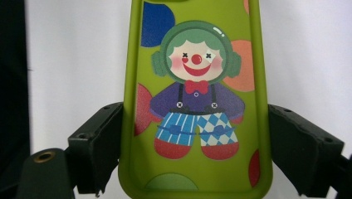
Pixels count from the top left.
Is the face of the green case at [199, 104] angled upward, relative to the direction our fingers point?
yes
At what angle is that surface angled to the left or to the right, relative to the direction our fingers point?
to the left by 1 deg
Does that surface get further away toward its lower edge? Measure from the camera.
no
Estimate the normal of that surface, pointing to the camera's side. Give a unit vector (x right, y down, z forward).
[0.00, -0.22, -0.98]
